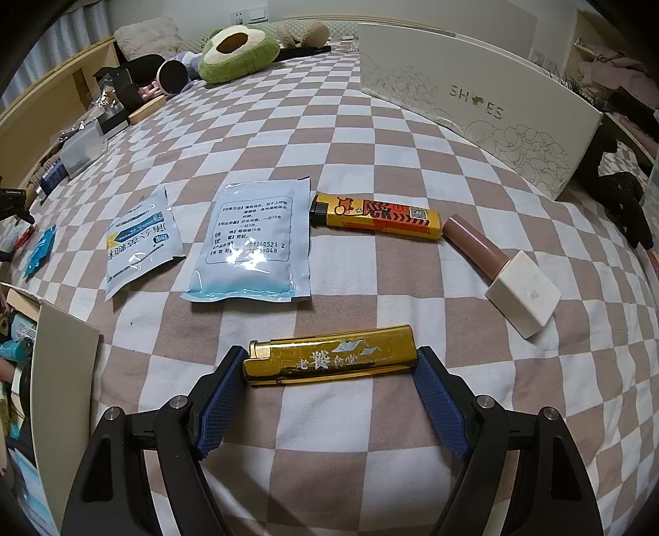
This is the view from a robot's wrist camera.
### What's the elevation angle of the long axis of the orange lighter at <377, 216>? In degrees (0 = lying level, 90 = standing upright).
1°

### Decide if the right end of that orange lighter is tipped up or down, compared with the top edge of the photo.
Down

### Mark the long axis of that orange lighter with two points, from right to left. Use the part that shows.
<442, 228> and <310, 208>

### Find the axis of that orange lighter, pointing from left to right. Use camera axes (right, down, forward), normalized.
[0.98, 0.14, -0.11]

